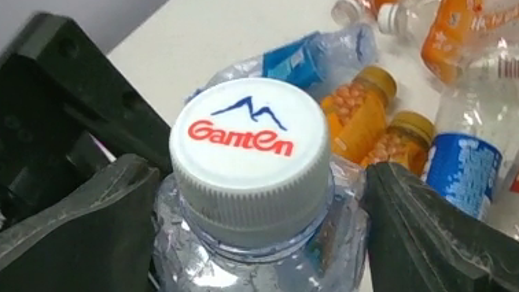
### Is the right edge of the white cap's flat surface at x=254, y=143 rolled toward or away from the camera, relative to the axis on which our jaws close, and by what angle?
toward the camera by 7 degrees

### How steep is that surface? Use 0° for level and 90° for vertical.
15 degrees

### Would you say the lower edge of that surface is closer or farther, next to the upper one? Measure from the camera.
closer

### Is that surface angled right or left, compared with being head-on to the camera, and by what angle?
left by 10 degrees

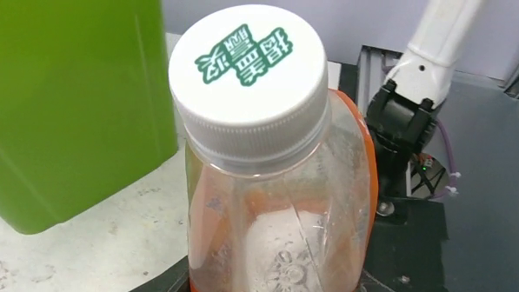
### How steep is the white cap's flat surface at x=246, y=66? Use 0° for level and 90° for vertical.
17 degrees

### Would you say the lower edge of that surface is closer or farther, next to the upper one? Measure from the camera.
closer

